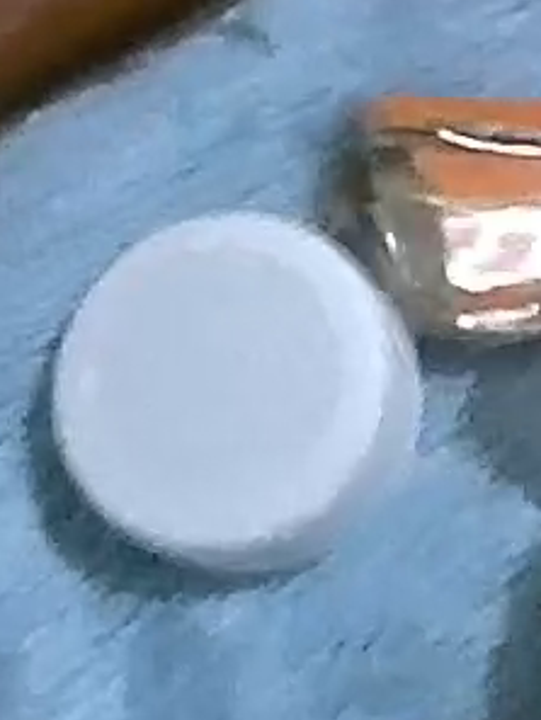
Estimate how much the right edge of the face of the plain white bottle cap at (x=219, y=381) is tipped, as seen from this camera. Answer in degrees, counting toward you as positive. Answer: 17
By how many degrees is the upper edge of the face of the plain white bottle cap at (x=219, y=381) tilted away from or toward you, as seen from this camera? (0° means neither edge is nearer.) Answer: away from me by 15 deg
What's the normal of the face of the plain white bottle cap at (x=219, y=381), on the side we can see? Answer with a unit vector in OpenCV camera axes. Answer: x=-0.25, y=-0.26, z=-0.93
